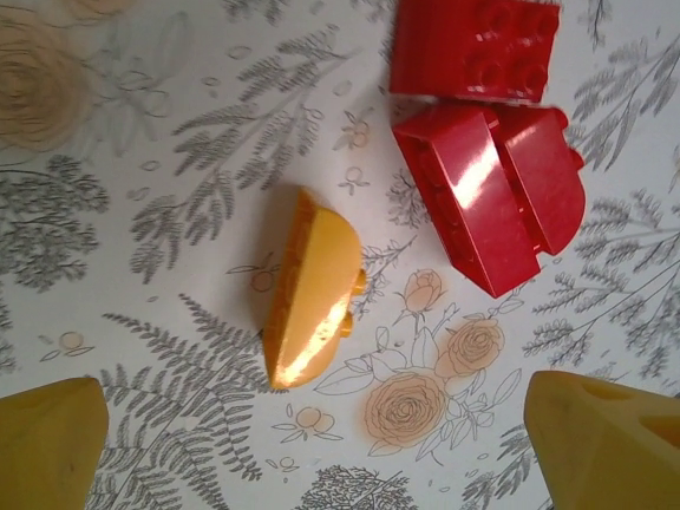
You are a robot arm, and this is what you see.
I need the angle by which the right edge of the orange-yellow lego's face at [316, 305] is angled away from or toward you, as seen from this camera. away by 12°
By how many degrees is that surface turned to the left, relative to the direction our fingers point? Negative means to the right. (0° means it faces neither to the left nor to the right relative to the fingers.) -10
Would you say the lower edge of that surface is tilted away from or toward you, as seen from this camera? away
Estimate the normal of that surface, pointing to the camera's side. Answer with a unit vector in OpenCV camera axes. x=0.24, y=0.33, z=-0.91
